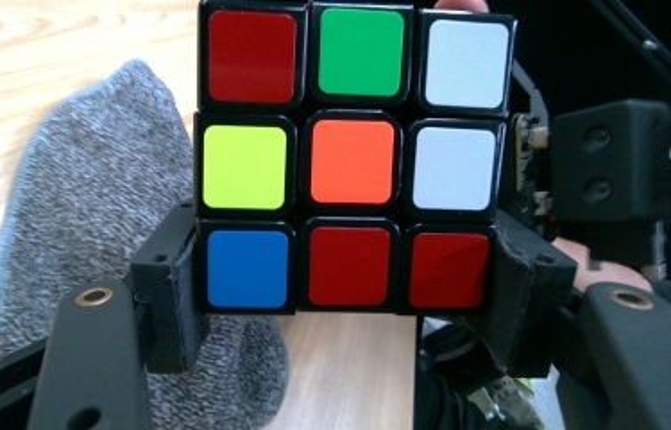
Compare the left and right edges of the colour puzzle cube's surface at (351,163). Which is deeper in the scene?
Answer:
the right edge
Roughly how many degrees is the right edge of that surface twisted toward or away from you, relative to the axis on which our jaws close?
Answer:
away from me by 1 deg
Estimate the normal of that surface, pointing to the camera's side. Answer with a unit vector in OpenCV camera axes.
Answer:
(0.13, 0.17, -0.98)
